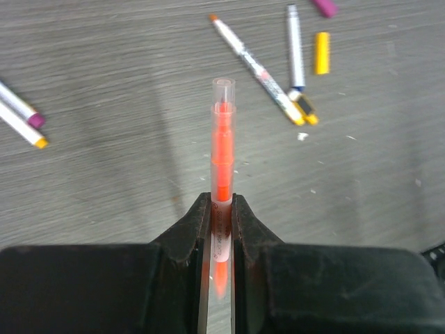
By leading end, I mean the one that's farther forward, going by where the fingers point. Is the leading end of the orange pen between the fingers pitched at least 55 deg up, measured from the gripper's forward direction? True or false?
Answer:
True.
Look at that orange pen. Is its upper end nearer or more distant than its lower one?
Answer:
Nearer.
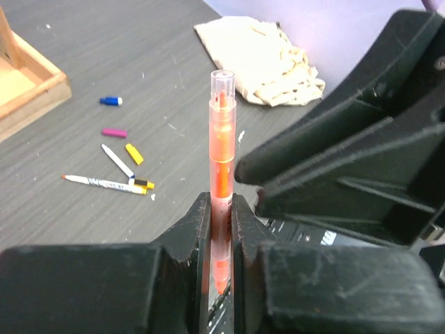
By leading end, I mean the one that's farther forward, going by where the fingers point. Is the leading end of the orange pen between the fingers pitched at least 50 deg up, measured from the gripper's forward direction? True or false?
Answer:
True.
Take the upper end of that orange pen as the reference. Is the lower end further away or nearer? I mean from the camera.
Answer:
Further away.
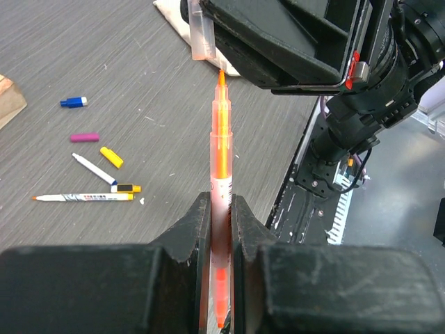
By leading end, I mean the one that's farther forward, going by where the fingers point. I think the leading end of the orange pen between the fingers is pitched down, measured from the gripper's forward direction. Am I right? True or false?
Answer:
False.
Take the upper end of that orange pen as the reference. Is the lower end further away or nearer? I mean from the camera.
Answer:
Further away.
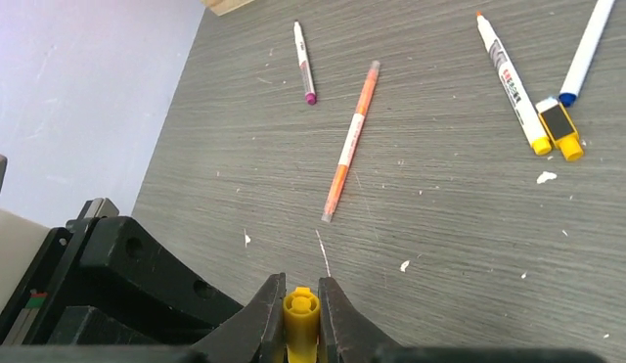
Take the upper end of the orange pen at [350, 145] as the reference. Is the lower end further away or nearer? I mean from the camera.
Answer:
Nearer.
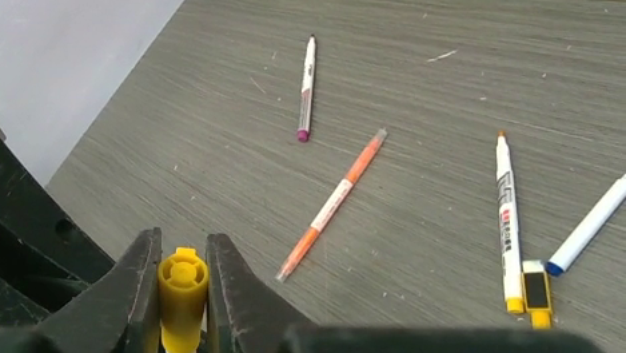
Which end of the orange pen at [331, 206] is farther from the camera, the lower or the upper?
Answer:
The upper end.
